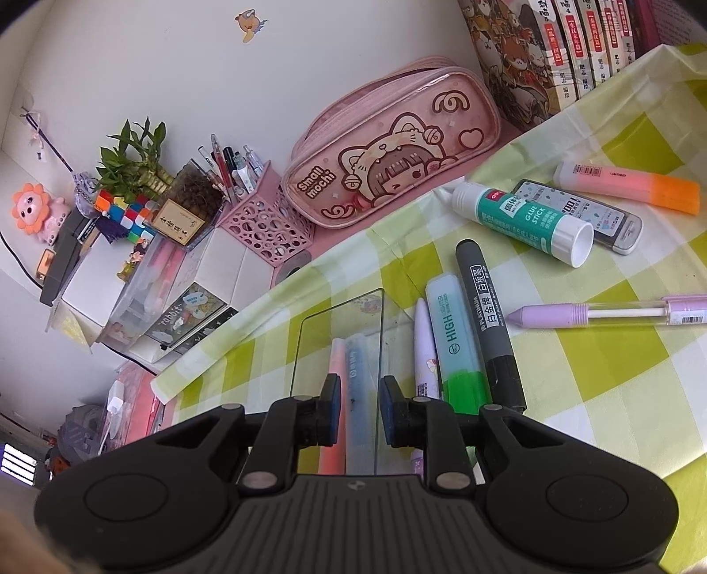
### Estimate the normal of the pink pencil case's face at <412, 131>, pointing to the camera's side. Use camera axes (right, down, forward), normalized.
[0.05, 0.67, -0.74]

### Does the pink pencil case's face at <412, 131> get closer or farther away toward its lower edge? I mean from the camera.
farther away

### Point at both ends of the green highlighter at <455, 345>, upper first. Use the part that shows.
<440, 275> and <468, 416>

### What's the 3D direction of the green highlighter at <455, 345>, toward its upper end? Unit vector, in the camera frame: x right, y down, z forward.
[-0.01, -0.75, 0.67]

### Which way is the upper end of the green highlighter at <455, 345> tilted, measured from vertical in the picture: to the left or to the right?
to the left

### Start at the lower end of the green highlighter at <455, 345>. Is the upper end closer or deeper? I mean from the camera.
deeper

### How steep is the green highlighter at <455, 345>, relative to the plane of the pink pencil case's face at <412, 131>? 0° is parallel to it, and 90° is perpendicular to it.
83 deg

